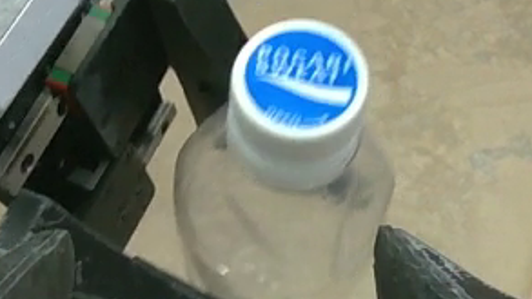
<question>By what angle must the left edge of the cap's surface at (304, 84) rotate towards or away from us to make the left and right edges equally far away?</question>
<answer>turn it 3 degrees away from us</answer>
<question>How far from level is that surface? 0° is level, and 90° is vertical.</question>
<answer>22 degrees</answer>
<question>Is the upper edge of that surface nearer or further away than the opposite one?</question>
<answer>further away</answer>
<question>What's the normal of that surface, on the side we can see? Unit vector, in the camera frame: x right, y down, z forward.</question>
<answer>x=0.00, y=-0.35, z=-0.94</answer>
